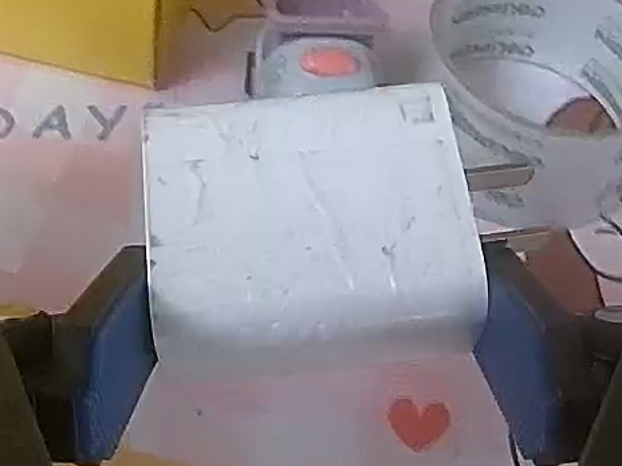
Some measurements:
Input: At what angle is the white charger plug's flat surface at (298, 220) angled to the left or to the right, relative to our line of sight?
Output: 0°
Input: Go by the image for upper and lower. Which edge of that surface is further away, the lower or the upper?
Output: upper
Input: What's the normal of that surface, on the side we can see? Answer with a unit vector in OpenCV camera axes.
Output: [0.01, -0.43, -0.90]
